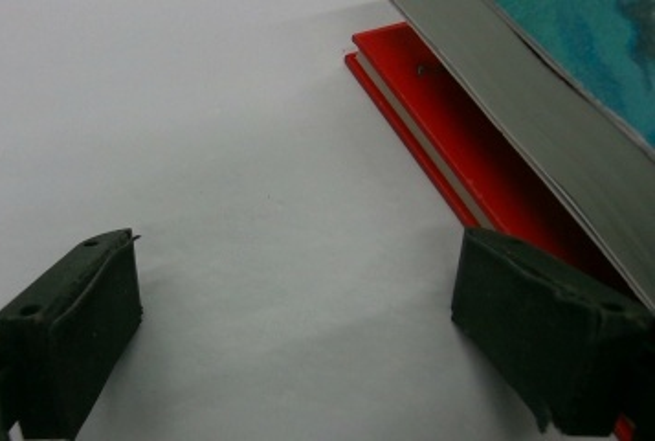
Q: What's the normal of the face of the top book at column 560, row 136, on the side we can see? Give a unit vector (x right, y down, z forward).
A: x=-0.89, y=0.26, z=-0.37
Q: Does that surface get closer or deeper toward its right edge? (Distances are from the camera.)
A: Closer
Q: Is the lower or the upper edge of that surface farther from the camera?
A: Lower
